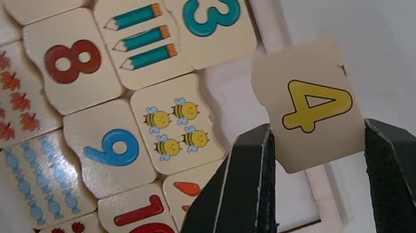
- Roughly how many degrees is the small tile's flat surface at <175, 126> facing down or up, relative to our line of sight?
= down by 12°
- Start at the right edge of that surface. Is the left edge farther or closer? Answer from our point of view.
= farther
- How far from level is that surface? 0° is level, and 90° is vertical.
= 1°
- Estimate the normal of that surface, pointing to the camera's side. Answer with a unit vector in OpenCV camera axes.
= [-0.12, 0.18, -0.98]
